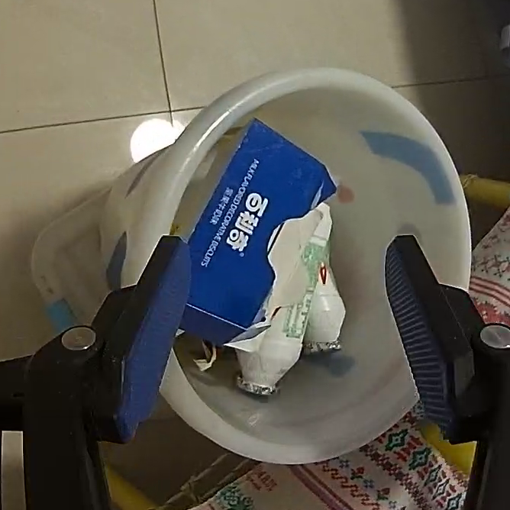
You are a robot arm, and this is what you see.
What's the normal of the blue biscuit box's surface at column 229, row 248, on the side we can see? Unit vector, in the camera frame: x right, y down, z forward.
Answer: [0.45, 0.09, -0.89]
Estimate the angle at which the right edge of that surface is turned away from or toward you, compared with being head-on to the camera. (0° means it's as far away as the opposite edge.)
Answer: away from me by 24 degrees
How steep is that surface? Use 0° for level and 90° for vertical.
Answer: 2 degrees
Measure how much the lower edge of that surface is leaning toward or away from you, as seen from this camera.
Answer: away from me by 5 degrees
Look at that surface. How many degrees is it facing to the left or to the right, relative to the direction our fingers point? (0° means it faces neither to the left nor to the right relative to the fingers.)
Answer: to the right by 33 degrees
